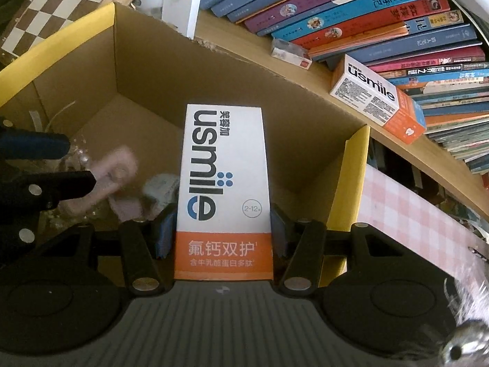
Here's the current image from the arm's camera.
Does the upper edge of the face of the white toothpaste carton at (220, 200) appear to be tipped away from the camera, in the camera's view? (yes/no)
yes
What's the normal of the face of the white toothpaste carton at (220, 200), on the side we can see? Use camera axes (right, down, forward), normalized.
[0.15, -0.40, -0.90]
